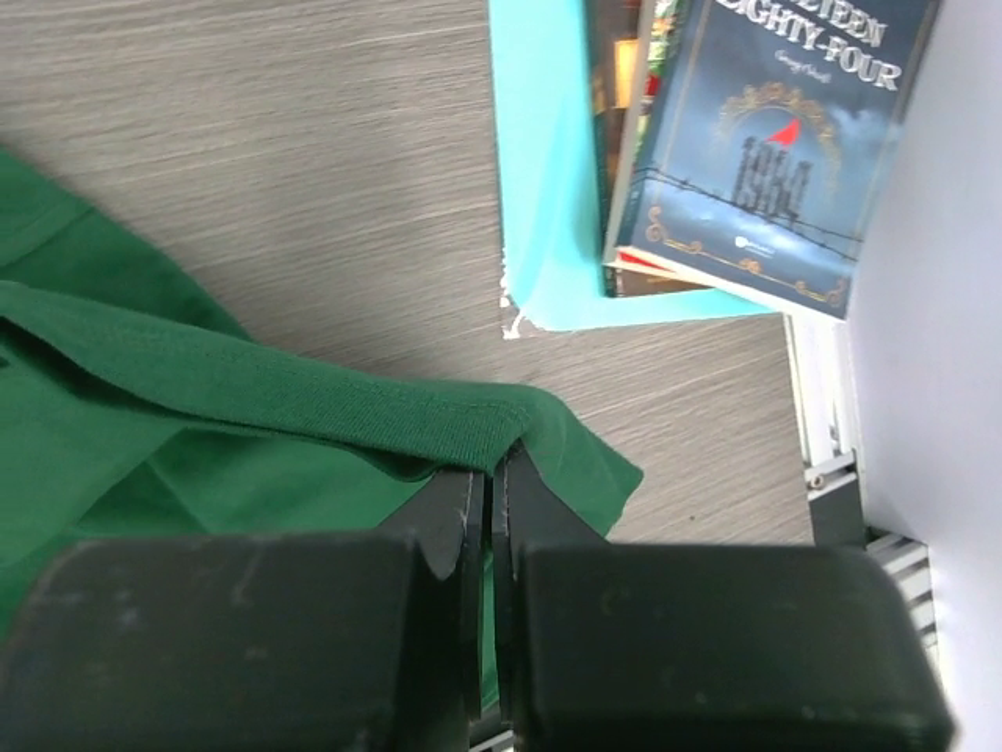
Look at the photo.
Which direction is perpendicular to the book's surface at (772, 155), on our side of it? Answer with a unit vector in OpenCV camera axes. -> x=0.29, y=0.10, z=-0.95
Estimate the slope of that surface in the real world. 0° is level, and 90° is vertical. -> 2 degrees
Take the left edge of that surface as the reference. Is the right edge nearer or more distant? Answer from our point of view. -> More distant
